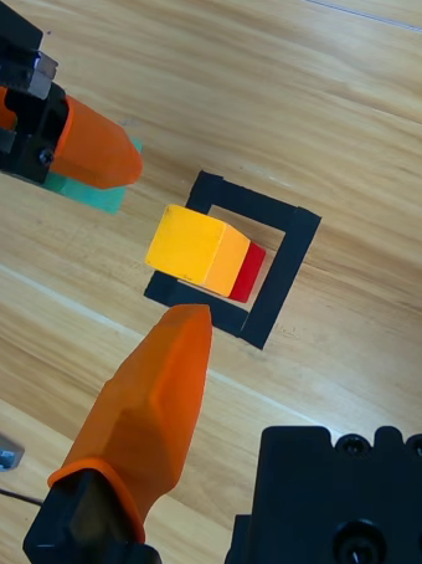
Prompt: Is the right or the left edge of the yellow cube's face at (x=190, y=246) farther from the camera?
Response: the left edge

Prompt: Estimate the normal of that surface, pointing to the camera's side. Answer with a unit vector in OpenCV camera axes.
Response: x=-0.41, y=-0.18, z=-0.90

